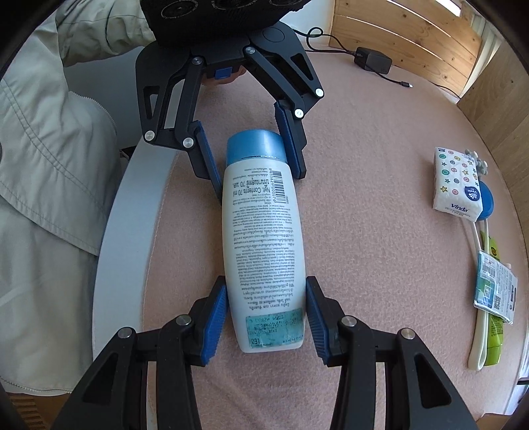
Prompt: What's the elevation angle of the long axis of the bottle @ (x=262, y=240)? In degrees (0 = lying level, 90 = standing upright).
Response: 8°

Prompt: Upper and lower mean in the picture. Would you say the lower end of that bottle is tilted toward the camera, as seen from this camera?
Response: Yep

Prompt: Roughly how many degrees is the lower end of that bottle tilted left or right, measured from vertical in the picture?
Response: 5° right

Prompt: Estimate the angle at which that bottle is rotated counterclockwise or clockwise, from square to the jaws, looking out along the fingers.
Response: 6° counterclockwise

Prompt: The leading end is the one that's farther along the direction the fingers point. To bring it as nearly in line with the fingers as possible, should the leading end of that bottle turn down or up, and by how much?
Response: Turn it 61° down

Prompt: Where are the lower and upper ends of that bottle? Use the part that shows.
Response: (x=272, y=351) and (x=252, y=130)

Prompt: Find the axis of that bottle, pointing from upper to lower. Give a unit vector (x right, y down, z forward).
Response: x=0.09, y=0.95, z=-0.31

